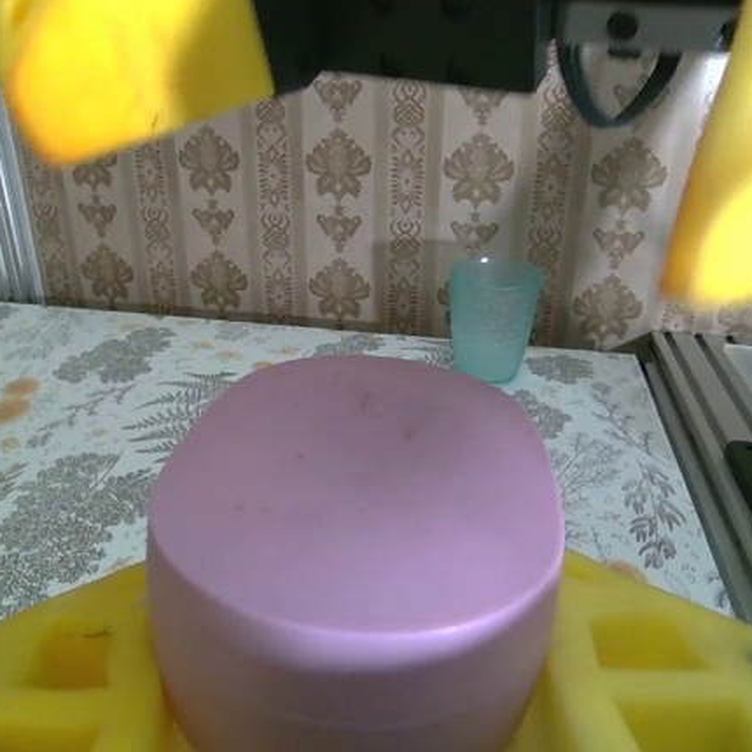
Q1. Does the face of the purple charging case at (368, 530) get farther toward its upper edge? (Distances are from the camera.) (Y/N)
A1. Y

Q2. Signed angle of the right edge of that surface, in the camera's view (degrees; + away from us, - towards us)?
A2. 8

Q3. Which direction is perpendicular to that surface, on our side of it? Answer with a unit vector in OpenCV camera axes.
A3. x=0.09, y=-0.90, z=-0.43

